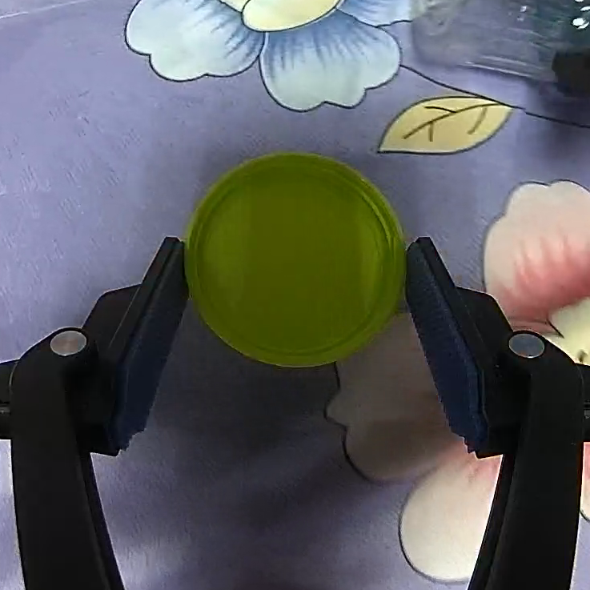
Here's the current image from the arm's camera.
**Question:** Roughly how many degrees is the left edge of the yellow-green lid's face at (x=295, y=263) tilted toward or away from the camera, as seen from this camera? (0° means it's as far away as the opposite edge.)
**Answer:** Toward by 7 degrees

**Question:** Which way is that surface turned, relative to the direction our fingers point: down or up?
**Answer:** Up

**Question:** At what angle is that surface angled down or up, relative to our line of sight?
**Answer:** Up by 6 degrees

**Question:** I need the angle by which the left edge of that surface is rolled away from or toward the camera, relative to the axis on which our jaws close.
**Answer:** Toward by 6 degrees

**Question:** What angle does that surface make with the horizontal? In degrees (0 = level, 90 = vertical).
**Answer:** 8 degrees

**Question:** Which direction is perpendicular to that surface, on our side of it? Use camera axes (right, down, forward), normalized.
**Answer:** (0.12, -0.05, -0.99)

